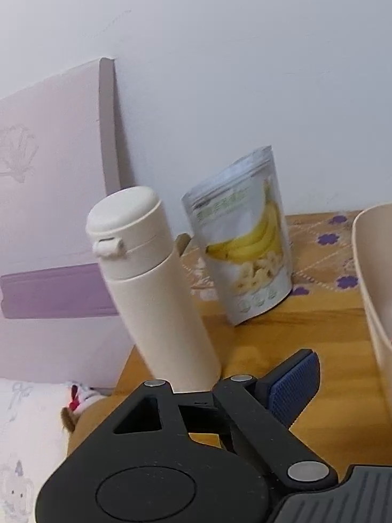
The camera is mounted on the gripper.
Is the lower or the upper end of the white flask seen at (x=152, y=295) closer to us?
Upper

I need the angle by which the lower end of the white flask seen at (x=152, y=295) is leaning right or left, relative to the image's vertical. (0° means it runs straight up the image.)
Right by 22 degrees

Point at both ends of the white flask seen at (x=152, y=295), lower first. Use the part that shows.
(x=200, y=394) and (x=117, y=191)

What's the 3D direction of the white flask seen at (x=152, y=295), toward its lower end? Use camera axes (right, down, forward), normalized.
x=0.27, y=0.83, z=0.49

